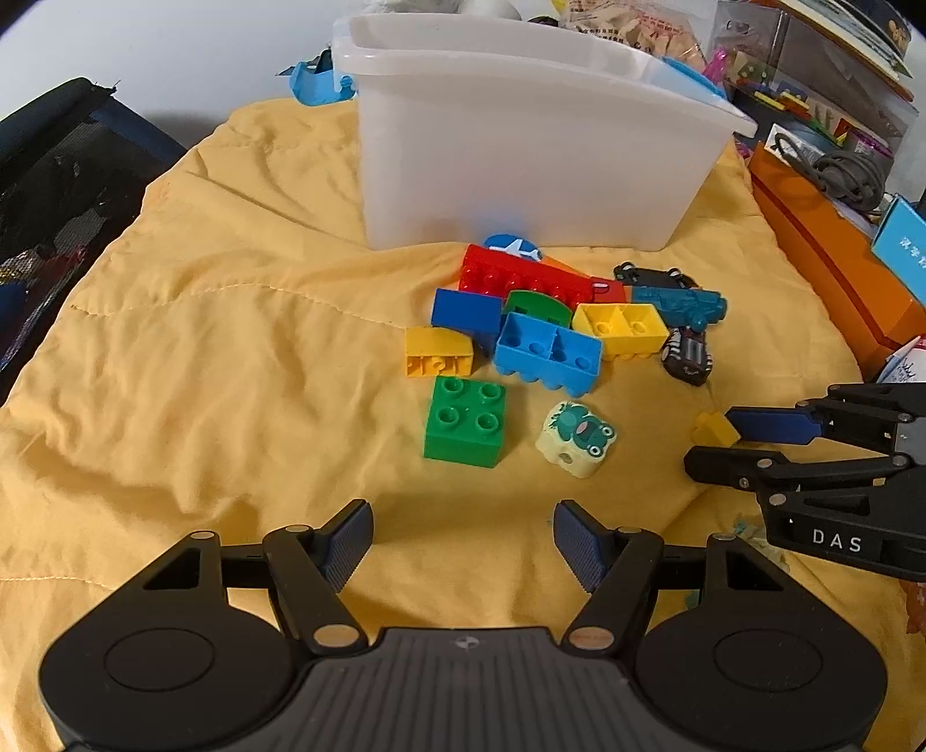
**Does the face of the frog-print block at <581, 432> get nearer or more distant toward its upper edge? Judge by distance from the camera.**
More distant

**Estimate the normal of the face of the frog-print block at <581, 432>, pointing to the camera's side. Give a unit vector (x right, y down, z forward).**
(0.11, -0.63, -0.77)

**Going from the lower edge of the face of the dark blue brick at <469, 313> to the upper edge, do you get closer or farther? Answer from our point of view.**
Farther

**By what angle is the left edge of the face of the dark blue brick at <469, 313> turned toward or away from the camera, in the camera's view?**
5 deg toward

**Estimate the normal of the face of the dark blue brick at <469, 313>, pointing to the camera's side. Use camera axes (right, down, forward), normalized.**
(0.07, -0.23, -0.97)

